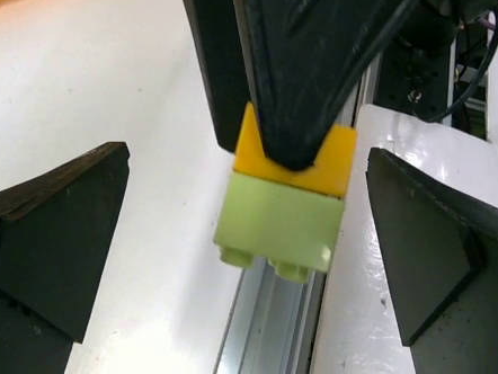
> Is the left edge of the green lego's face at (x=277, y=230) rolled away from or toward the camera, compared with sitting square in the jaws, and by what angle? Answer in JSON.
{"direction": "toward", "degrees": 2}
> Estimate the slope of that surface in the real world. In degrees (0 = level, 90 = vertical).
20°.
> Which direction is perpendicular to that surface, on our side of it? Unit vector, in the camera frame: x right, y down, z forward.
[-0.01, 0.05, -1.00]
